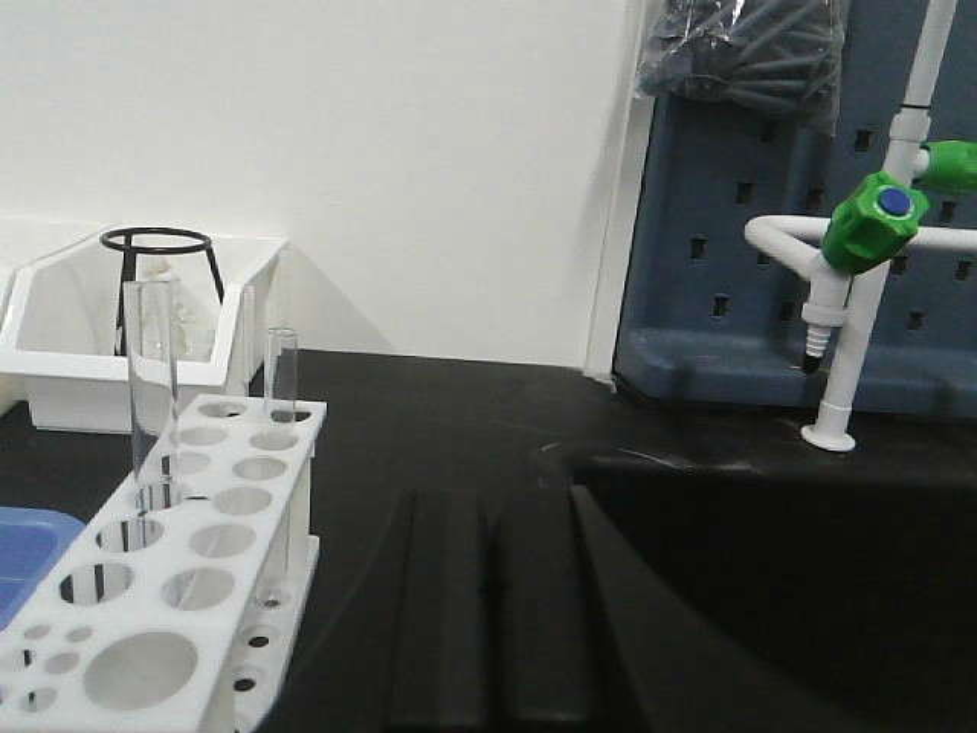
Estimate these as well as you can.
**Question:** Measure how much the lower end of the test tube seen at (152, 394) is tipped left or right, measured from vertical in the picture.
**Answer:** 3 degrees right

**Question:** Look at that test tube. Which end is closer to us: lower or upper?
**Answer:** upper

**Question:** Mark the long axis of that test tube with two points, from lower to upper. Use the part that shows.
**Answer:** (157, 509) and (146, 281)

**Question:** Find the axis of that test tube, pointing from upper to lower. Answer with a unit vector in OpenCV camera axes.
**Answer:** (-0.11, 0.92, 0.37)

